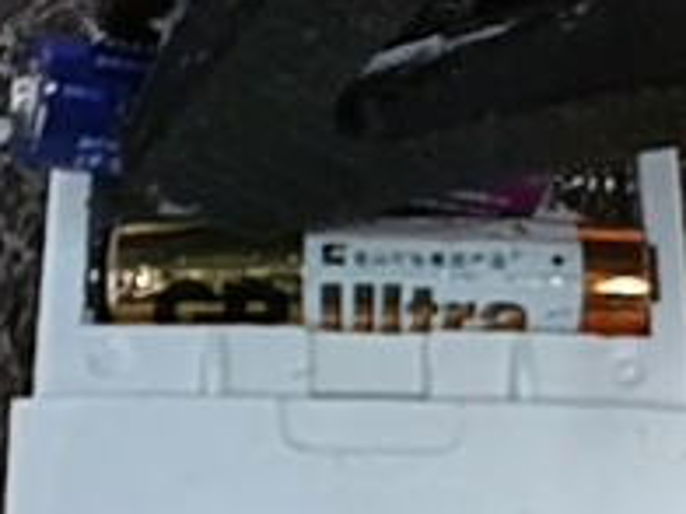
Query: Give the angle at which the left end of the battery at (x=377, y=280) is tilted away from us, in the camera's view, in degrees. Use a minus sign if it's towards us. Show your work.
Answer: Ends: left (x=98, y=287); right (x=656, y=281)
Axis, right to left (right, down, forward): [-1.00, 0.02, -0.03]
Result: -4
